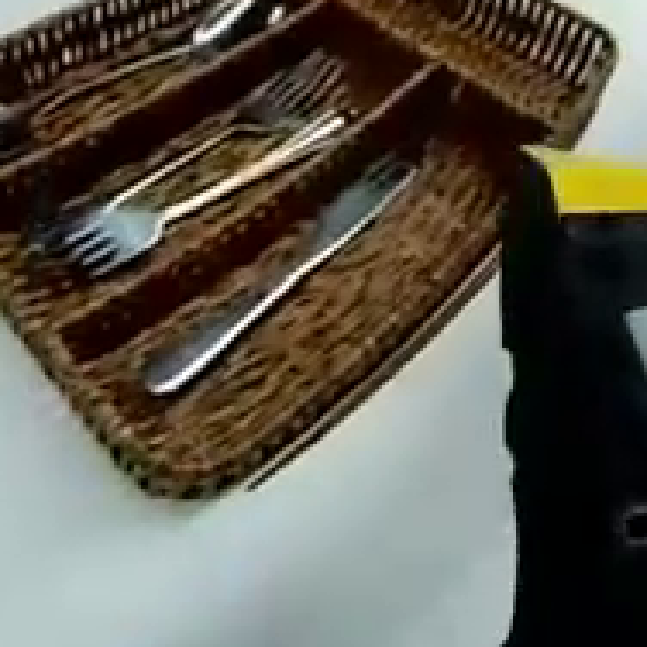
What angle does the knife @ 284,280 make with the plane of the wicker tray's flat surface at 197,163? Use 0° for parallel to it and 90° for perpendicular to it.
2°
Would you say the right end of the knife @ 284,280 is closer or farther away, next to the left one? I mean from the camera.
farther away
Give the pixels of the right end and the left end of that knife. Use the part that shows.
405,158 and 152,390
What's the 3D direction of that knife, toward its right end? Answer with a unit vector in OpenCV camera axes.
(0.59, -0.63, 0.49)
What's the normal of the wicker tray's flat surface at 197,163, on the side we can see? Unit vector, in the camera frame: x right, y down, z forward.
(0.19, -0.45, -0.87)
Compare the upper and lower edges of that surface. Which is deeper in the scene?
the upper edge
